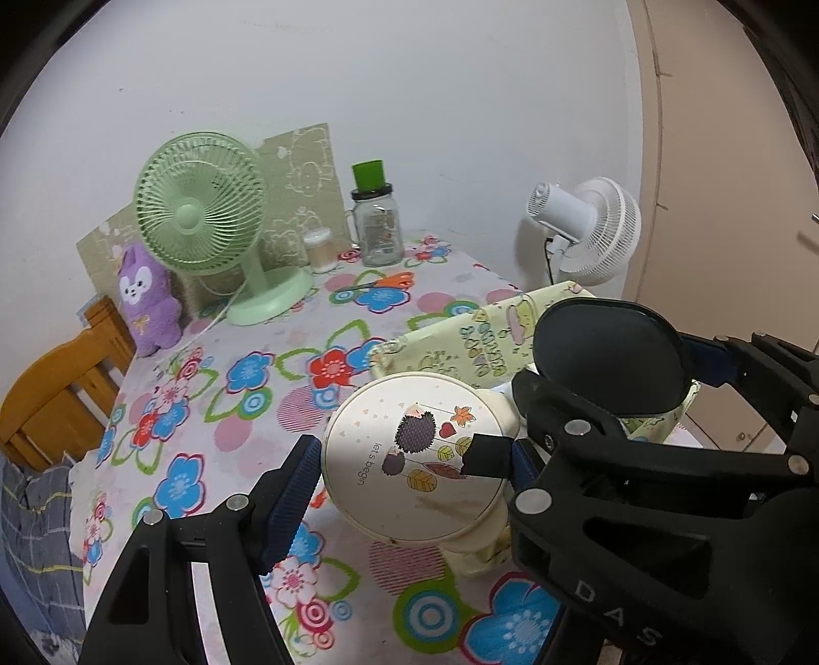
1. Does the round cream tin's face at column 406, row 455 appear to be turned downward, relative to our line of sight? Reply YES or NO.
NO
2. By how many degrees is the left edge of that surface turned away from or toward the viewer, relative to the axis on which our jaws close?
2 degrees away
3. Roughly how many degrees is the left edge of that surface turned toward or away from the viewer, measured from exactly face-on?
3 degrees away
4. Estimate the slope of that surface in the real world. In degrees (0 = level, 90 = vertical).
14 degrees
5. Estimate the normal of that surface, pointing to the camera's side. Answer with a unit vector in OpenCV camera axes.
[-0.03, -0.63, -0.77]
